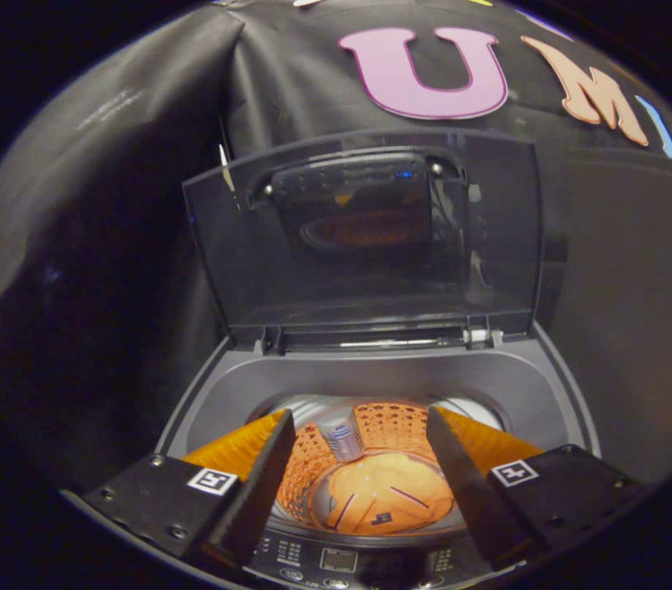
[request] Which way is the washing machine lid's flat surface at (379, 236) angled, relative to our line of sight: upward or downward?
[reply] down
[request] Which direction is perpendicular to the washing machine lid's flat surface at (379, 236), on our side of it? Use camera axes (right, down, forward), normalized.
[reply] [-0.17, 0.42, -0.89]
